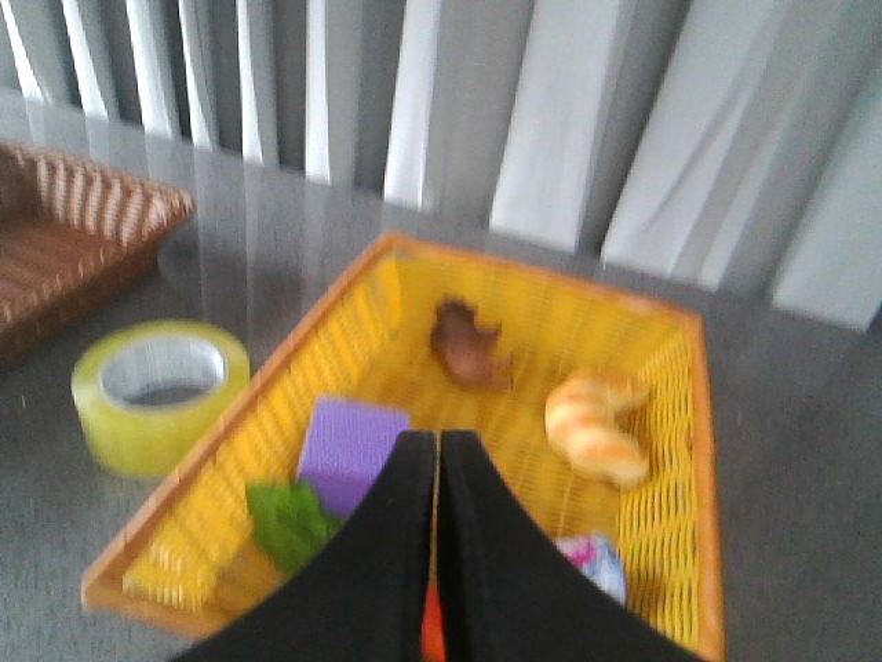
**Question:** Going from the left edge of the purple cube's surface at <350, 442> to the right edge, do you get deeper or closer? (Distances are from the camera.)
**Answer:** Deeper.

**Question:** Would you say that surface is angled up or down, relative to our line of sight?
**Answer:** Up.

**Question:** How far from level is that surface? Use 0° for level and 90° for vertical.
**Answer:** 9 degrees.

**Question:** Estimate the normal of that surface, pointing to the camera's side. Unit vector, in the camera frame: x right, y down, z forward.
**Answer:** (0.28, -0.78, -0.55)

